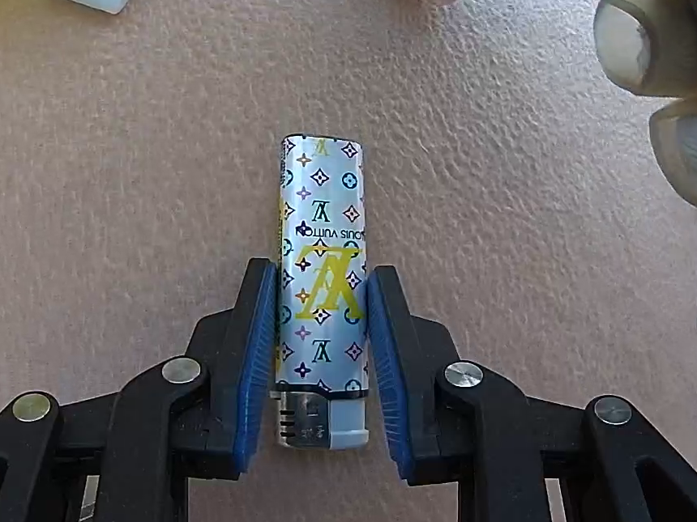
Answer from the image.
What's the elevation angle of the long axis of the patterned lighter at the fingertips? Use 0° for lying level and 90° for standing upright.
4 degrees
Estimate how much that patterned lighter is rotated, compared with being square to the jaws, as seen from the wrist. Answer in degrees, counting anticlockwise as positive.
-2
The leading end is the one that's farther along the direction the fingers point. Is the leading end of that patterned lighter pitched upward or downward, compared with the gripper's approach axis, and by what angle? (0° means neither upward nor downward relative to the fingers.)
Upward by 47 degrees
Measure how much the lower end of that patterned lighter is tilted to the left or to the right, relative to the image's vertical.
To the left by 2 degrees
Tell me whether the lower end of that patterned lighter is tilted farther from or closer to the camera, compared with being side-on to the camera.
Closer to the camera
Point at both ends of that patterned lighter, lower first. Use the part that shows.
(316, 448) and (326, 135)
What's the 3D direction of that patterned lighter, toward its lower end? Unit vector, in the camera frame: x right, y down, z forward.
(-0.01, 0.97, -0.24)
